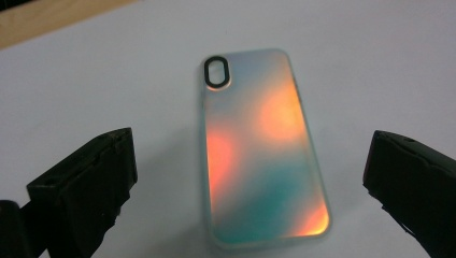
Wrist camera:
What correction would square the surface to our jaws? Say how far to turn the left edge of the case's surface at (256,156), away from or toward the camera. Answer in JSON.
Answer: {"turn": "toward", "degrees": 3}
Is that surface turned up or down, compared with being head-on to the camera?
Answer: Up.
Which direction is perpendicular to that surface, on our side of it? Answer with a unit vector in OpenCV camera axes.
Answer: [-0.04, -0.42, -0.91]
